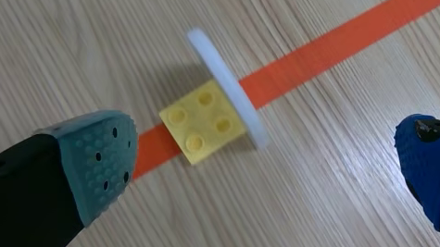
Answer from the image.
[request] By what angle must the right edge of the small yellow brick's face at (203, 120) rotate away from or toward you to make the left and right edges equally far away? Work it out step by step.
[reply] Normal (right, down, forward): x=-0.11, y=-0.06, z=-0.99
Result: turn it away from me by 9°
